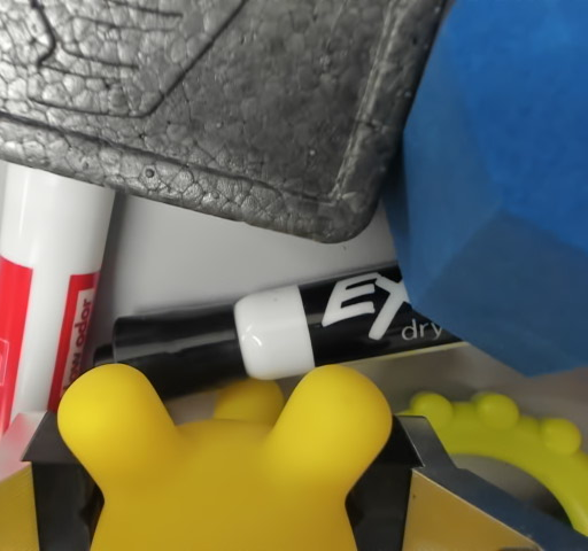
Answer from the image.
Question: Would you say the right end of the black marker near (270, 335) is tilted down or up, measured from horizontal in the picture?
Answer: up

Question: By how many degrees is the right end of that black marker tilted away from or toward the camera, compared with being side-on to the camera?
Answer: toward by 4°

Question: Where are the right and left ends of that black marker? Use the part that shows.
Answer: (450, 300) and (96, 370)

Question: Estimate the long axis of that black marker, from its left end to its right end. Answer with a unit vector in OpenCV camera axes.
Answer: (0.98, -0.21, 0.00)

